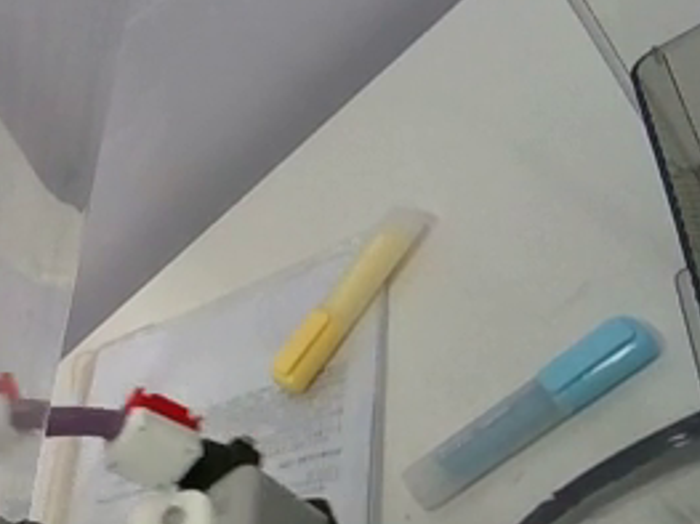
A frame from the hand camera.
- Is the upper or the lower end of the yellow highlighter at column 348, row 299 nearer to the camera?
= The lower end.
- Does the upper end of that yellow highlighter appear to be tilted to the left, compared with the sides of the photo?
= No.
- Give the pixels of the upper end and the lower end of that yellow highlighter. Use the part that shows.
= column 420, row 209 and column 279, row 385
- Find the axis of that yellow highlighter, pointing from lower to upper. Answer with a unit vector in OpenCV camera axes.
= [0.55, -0.71, 0.43]
